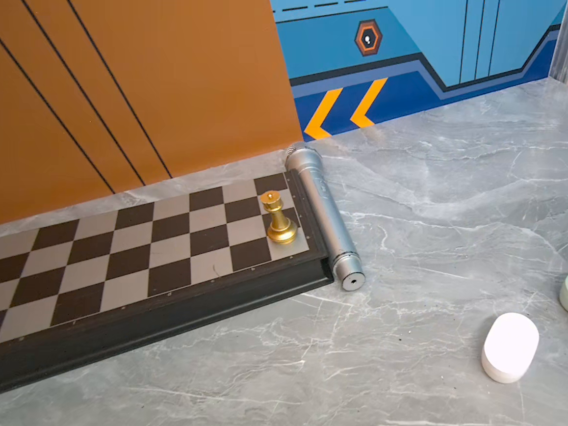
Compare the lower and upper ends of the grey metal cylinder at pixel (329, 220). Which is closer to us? The lower end
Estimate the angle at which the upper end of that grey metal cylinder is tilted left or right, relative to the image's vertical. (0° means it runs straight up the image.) Left by 22 degrees
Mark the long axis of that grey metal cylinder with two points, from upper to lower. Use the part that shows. (297, 142) and (357, 289)
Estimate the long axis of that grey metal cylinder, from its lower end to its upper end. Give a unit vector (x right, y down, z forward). [-0.17, -0.62, 0.77]
